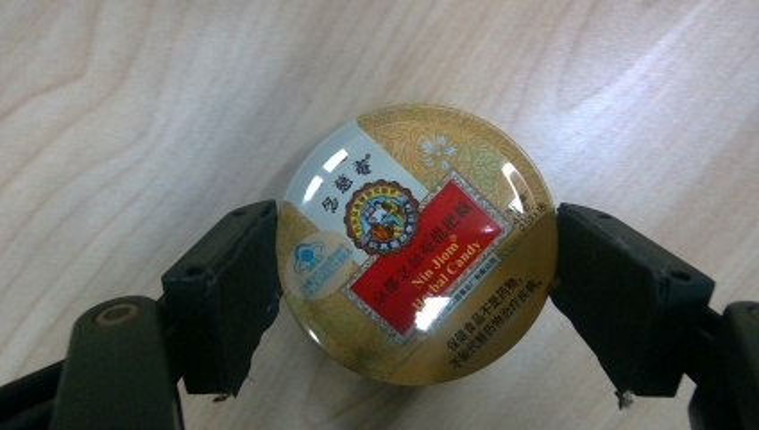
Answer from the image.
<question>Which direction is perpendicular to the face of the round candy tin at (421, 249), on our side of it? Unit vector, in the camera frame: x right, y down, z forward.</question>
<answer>[0.01, 0.08, -1.00]</answer>
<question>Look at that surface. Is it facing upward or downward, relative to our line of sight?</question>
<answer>down</answer>
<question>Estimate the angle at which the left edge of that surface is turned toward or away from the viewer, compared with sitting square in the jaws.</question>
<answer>0 deg</answer>
